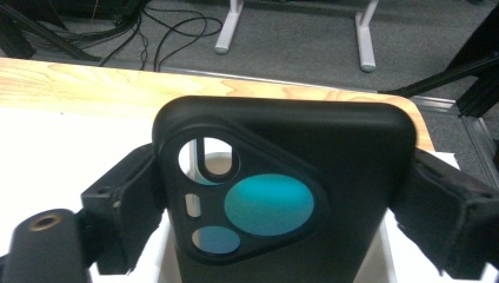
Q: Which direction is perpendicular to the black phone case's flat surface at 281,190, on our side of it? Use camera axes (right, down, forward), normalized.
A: x=-0.02, y=0.45, z=-0.89
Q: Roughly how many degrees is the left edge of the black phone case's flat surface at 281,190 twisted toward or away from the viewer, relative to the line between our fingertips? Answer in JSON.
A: {"direction": "away", "degrees": 1}
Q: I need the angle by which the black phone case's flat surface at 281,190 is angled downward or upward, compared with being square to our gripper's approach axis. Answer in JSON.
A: {"direction": "down", "degrees": 10}
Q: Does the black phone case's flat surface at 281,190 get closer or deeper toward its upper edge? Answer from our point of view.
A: Closer.
